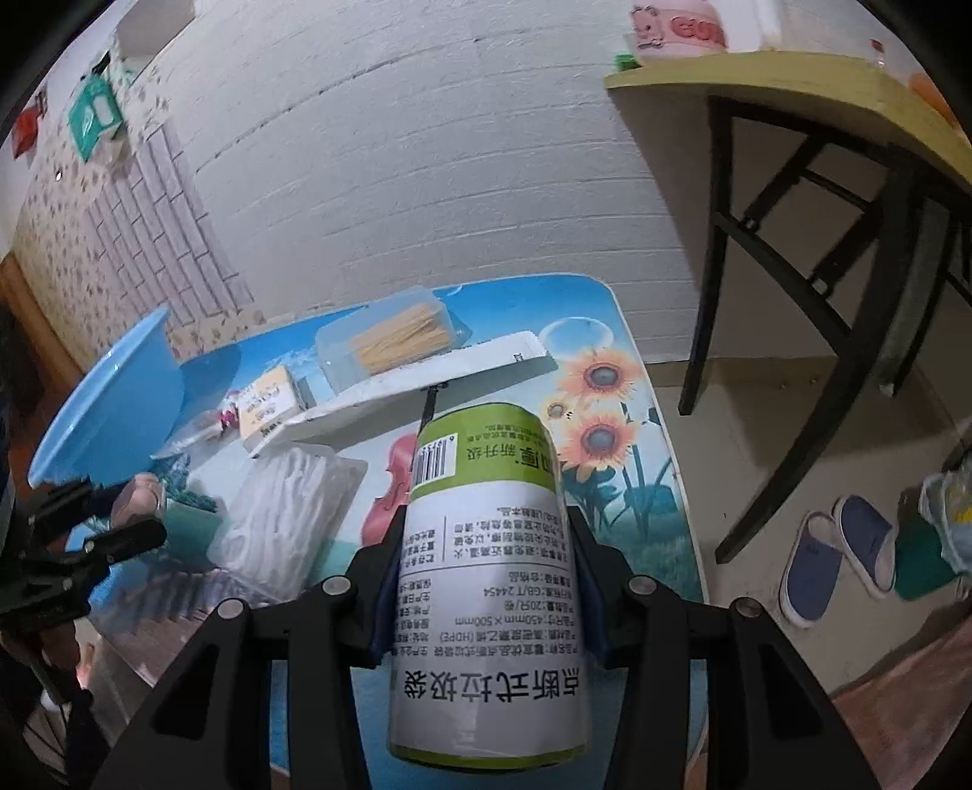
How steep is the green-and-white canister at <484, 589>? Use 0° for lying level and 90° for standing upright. 4°
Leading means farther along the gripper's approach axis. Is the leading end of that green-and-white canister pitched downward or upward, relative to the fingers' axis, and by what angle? Up by 35°
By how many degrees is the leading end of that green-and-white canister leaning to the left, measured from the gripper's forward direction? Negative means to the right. 3
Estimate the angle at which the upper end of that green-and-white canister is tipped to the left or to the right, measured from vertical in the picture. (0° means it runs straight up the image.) Left by 3°
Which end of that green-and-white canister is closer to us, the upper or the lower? Lower
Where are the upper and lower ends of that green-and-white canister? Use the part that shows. <477, 404> and <493, 770>
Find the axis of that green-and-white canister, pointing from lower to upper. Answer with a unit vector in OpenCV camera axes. (-0.04, -0.72, 0.69)
